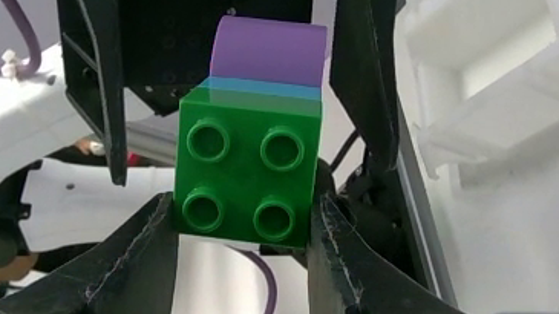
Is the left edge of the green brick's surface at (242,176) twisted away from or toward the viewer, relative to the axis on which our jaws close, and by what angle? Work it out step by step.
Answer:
Normal (right, down, forward): (0.00, 0.30, -0.95)
Line between the fingertips: (1.00, 0.00, 0.01)
Result: 0 deg
